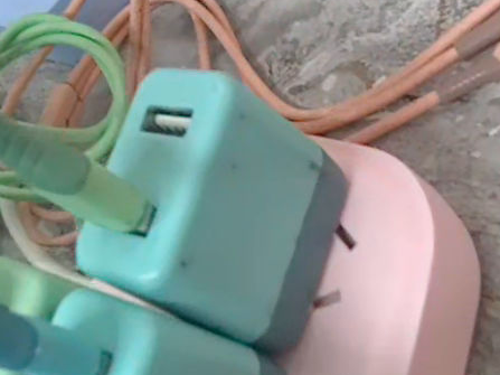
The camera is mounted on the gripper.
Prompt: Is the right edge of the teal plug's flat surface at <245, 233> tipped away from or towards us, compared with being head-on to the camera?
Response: Away from us

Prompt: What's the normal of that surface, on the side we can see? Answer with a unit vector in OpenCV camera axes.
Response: x=0.71, y=0.15, z=-0.69

